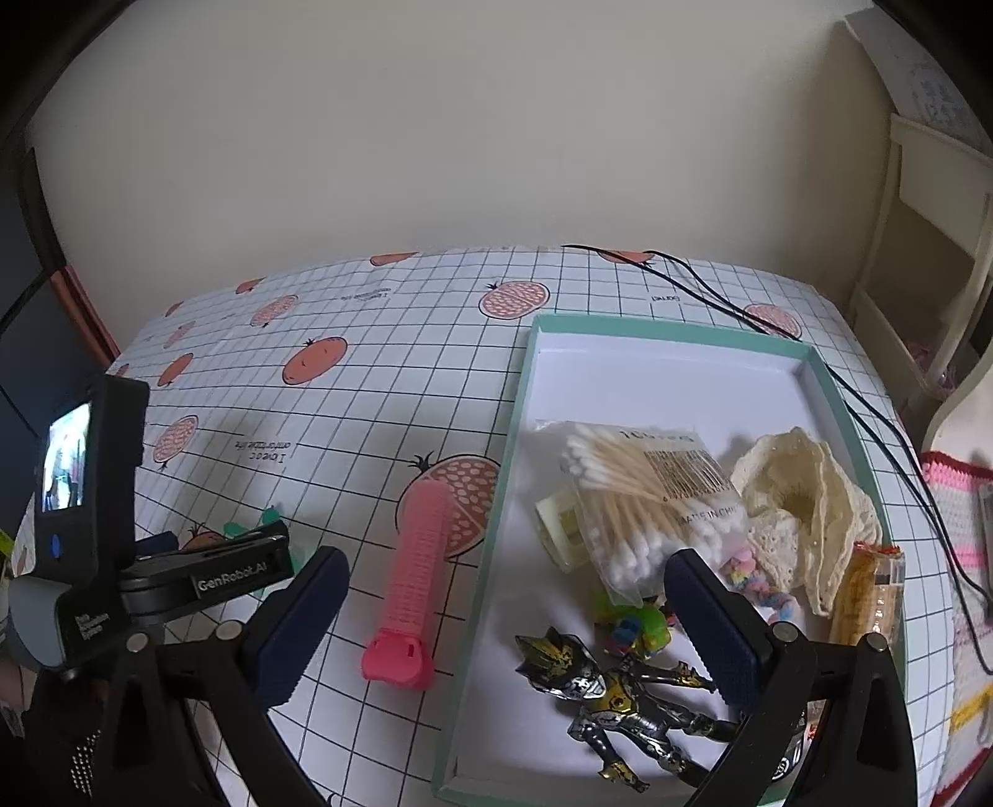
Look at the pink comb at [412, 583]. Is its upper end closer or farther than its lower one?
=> farther
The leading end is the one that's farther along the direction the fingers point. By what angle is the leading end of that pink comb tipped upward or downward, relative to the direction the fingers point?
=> upward by 34 degrees
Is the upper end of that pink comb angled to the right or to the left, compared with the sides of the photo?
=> to the right
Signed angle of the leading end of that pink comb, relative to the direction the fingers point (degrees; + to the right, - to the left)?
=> 5
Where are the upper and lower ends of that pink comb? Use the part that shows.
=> [434, 479] and [394, 686]
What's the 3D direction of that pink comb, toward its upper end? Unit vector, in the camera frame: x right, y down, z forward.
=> [0.09, -0.68, 0.73]
